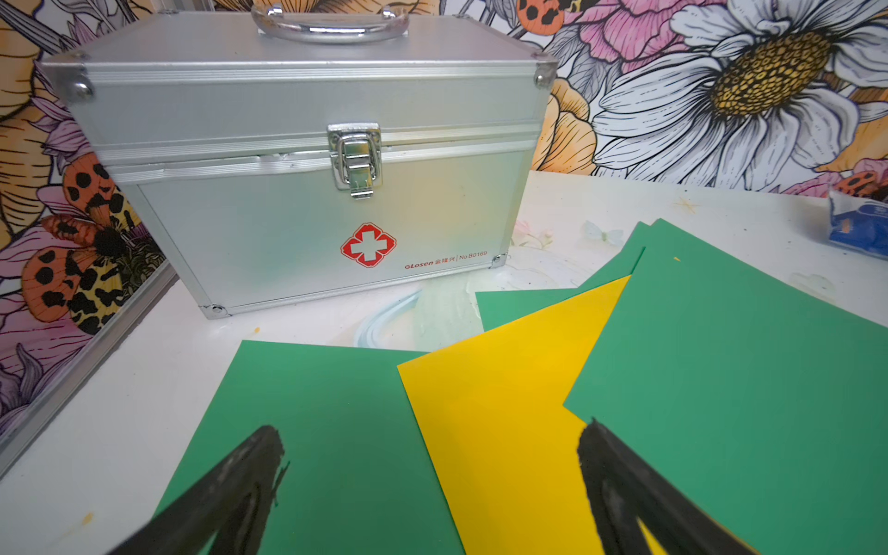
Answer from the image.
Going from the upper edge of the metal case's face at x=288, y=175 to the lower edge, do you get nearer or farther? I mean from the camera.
Farther
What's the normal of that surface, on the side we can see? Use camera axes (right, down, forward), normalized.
x=0.31, y=0.68, z=-0.67
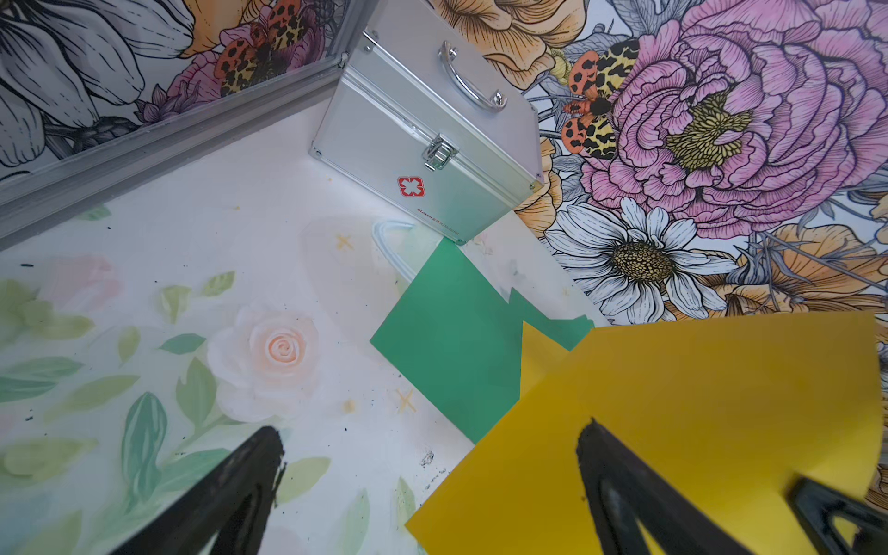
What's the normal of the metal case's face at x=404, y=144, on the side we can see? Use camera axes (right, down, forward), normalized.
x=-0.11, y=0.83, z=-0.54
